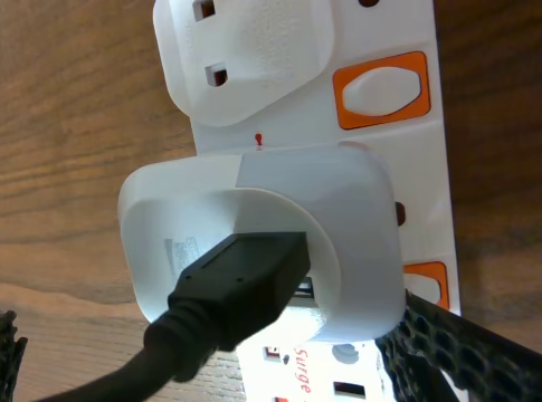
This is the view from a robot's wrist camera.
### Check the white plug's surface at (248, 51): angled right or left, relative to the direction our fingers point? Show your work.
Normal (right, down, forward): (-0.23, 0.25, -0.94)
Fingers: (-0.21, -0.42, 0.88)
Result: left

